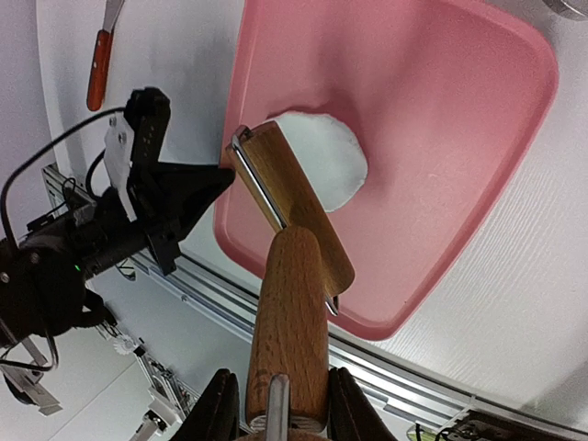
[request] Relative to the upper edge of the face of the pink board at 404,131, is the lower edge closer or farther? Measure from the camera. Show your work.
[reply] Normal (right, down, forward): [-0.49, 0.46, -0.74]
Result: Farther
